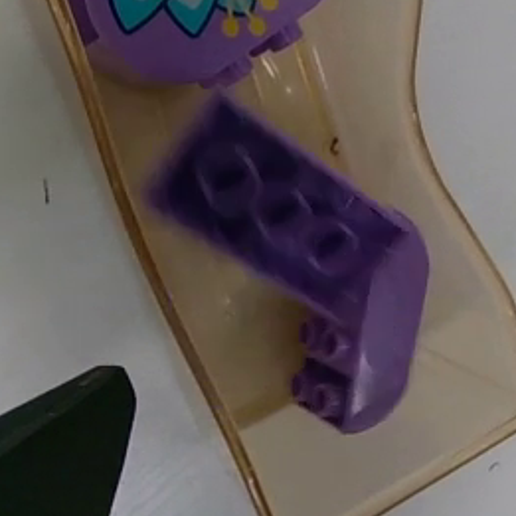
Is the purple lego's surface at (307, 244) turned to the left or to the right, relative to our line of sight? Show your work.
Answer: Normal (right, down, forward): x=0.36, y=0.15, z=-0.92
Result: to the right
